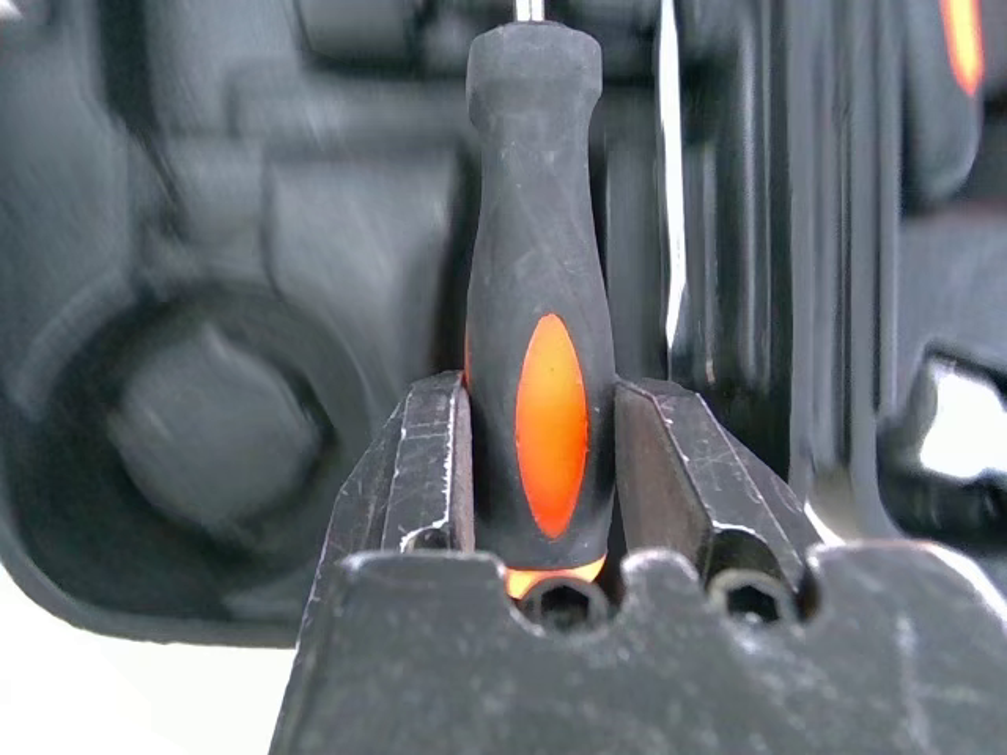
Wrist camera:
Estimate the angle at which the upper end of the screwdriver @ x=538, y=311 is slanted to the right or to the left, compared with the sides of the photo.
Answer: Left by 2°
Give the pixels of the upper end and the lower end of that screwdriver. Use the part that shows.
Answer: x=525, y=0 and x=550, y=596
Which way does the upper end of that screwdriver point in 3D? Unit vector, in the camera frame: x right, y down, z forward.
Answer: [-0.04, -1.00, -0.01]
